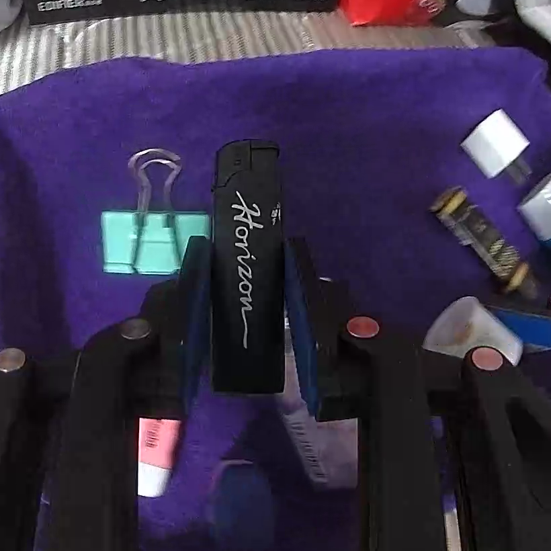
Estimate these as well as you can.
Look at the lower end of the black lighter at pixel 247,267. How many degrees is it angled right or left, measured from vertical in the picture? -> 0°
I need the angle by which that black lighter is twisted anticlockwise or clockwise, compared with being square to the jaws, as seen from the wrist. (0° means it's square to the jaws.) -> 0°
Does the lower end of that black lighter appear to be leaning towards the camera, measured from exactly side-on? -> yes
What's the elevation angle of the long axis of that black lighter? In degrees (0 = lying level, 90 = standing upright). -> 5°
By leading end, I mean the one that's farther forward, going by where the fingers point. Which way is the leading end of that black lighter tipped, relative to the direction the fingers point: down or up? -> up
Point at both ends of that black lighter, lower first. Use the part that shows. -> 247,393 and 247,140
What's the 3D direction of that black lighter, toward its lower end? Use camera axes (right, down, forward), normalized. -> [0.02, 0.99, -0.16]
